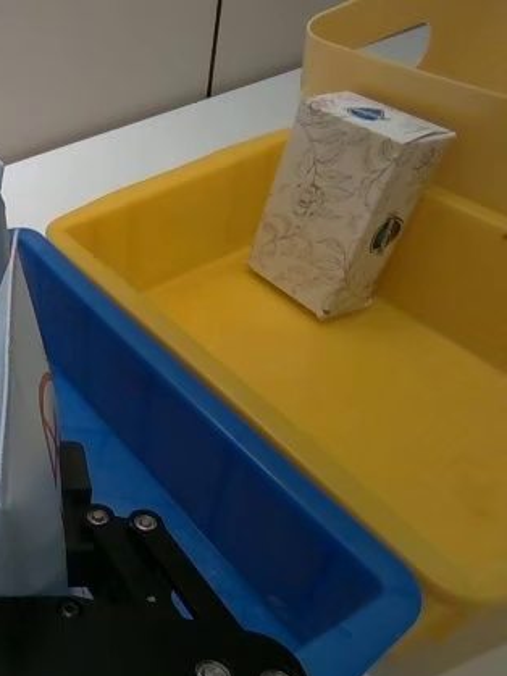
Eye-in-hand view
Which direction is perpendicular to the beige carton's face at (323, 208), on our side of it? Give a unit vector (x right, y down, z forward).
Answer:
[-0.69, 0.28, -0.67]
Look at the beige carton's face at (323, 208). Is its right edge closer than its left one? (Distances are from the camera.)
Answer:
Yes
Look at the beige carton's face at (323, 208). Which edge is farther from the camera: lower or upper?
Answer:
The lower edge
